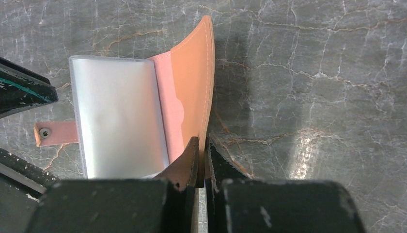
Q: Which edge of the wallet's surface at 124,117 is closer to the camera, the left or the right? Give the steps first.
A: Normal (right, down, forward): [0.61, -0.15, -0.78]
Result: Left
